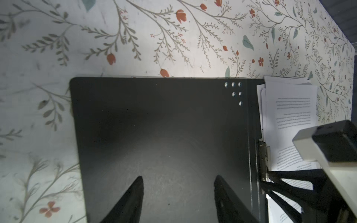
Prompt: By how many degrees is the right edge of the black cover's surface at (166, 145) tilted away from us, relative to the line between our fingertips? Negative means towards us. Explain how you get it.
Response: Normal (right, down, forward): [0.44, 0.01, -0.90]
Line between the fingertips: [1.00, 0.00, 0.01]
Result: 25

